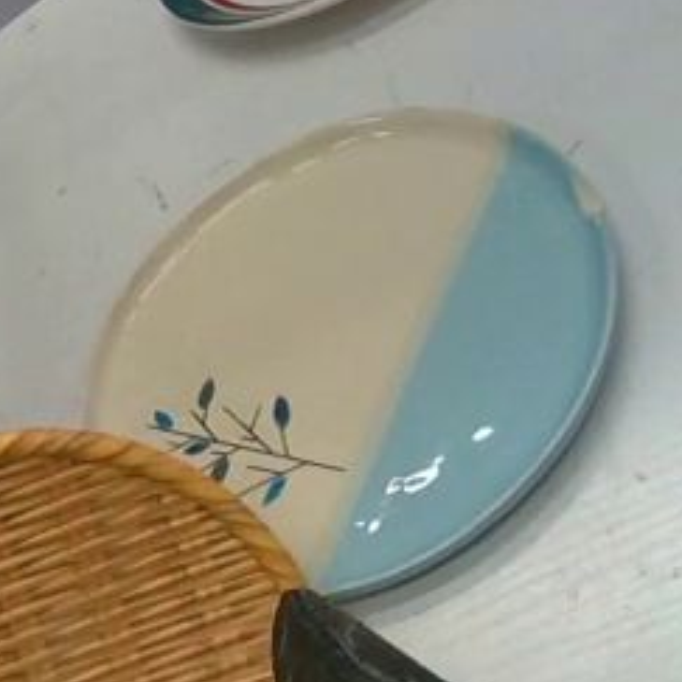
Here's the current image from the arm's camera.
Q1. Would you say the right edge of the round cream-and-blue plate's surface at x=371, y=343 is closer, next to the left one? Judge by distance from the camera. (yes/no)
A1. Yes

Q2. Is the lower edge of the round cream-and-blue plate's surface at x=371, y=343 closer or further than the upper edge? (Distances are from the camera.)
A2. Closer

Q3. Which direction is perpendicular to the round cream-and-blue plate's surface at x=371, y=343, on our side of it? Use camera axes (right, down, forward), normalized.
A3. [-0.42, -0.53, -0.74]

